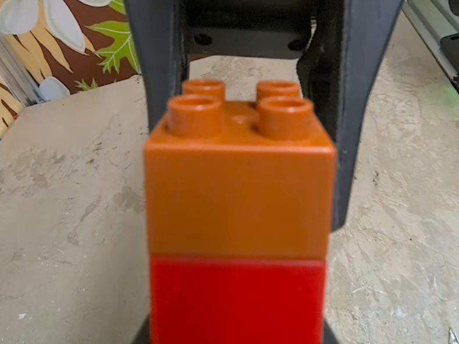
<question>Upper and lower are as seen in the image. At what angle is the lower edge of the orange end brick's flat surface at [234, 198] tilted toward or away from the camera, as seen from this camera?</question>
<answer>Away by 25°</answer>
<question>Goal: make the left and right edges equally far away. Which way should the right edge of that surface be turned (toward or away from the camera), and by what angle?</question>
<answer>Turn it away from the camera by 2°</answer>
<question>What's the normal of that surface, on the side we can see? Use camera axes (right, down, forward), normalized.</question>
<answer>[-0.04, 0.37, -0.93]</answer>
